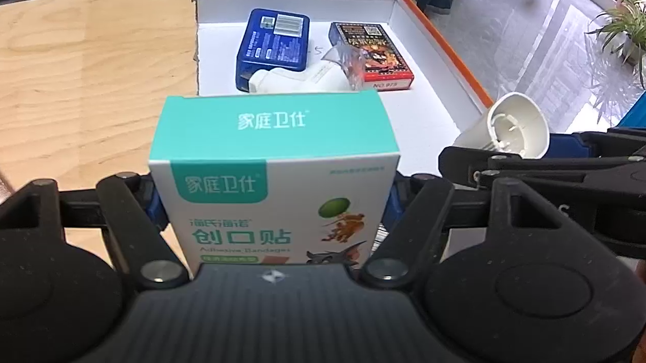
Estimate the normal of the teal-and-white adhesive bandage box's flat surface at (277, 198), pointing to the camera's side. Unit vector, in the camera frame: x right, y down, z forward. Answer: x=0.13, y=0.74, z=-0.66
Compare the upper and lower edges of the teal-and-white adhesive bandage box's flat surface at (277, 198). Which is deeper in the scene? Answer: lower
